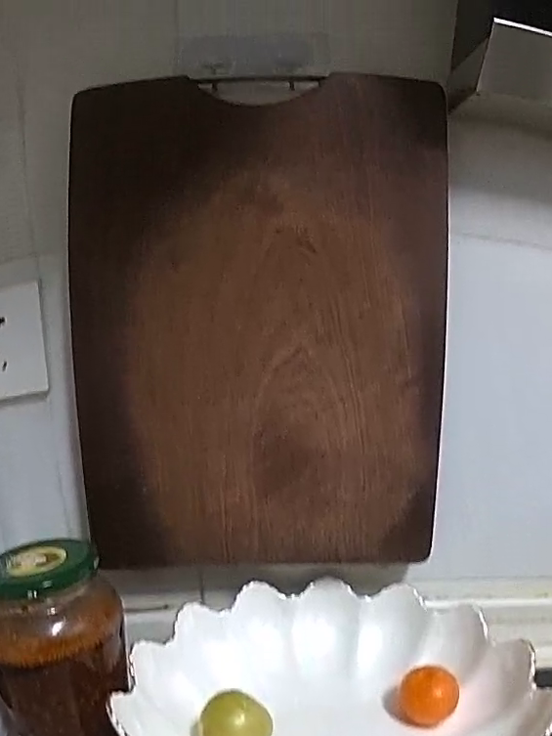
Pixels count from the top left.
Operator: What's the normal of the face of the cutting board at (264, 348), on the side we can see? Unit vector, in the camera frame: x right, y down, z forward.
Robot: (0.02, 0.06, -1.00)
